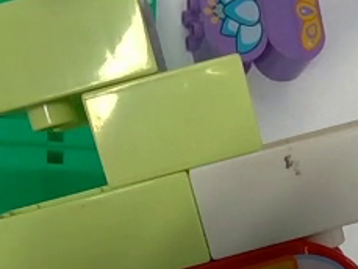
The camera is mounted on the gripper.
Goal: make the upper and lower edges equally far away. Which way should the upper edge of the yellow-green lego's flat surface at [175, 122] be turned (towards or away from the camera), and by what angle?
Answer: turn it 1 degree towards the camera
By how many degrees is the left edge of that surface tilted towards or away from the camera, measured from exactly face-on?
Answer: 3 degrees away from the camera
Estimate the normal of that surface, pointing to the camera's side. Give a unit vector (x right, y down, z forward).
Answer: [-0.04, -0.01, -1.00]
